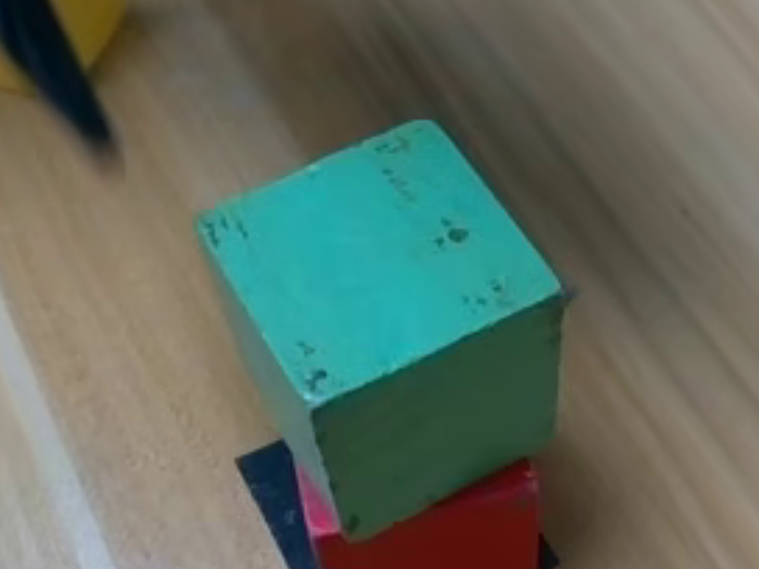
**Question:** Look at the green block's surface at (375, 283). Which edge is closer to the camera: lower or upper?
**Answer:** Lower.

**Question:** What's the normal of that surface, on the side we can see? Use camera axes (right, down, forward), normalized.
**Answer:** x=-0.06, y=-0.71, z=-0.70

